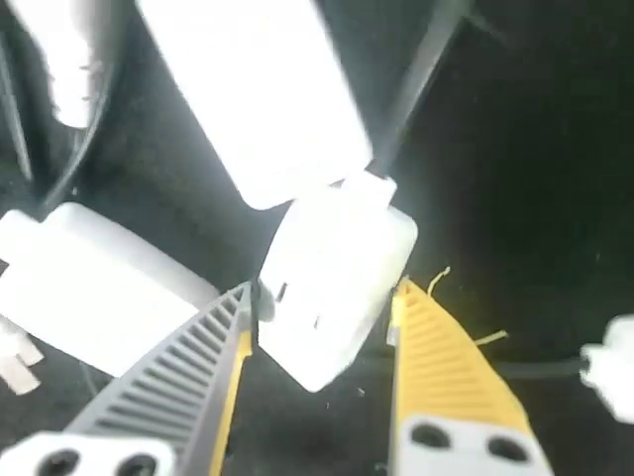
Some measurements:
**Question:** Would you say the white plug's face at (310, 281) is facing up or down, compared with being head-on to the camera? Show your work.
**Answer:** Normal (right, down, forward): [-0.25, 0.12, -0.96]
Result: Down

